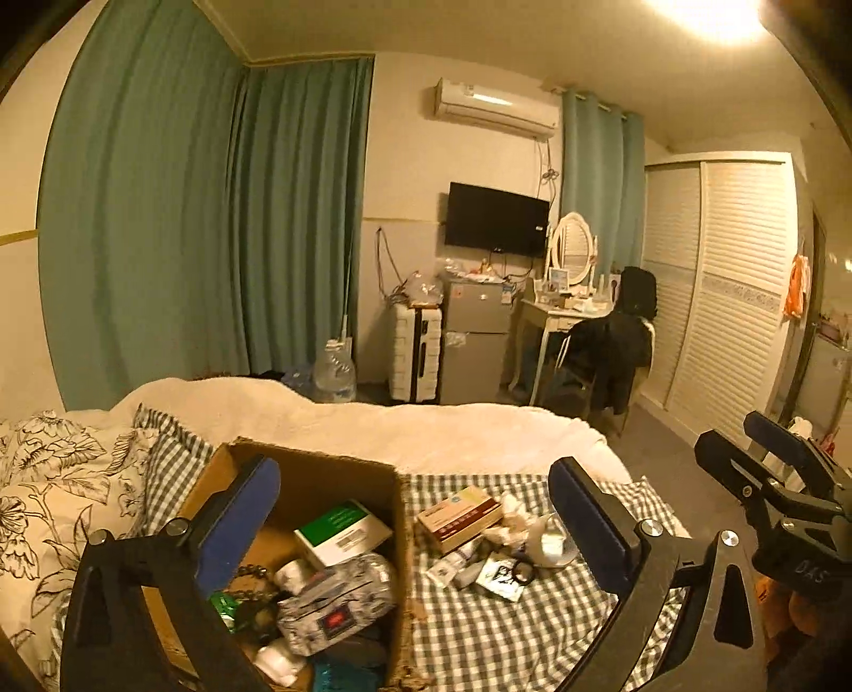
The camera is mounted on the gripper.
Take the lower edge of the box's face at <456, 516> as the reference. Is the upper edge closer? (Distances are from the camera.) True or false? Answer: False
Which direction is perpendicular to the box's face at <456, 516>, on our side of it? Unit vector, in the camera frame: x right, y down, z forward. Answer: [-0.20, -0.95, -0.24]
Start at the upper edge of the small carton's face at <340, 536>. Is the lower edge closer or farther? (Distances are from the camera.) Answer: Closer
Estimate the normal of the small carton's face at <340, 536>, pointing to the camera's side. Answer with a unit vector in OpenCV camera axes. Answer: [0.12, -0.93, -0.36]
